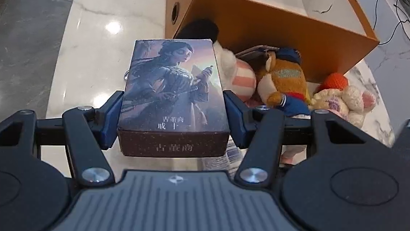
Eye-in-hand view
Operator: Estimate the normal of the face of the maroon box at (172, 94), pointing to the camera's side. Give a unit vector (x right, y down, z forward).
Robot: (0.08, -0.58, -0.81)
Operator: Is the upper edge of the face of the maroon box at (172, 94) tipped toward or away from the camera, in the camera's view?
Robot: away
